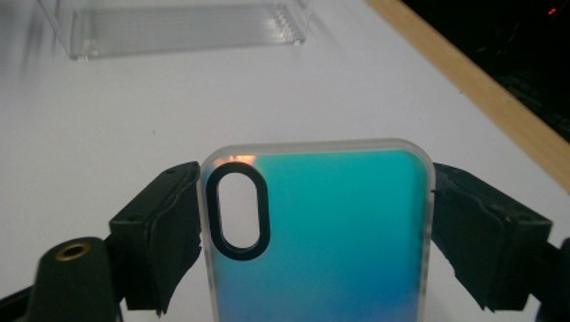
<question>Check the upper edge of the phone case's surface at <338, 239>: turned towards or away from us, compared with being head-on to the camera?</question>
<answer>Towards us</answer>
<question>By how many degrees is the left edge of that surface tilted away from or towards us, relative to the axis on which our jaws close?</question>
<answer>2 degrees towards us</answer>
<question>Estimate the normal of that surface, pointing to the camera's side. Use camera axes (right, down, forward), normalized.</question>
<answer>[0.04, 0.17, -0.98]</answer>
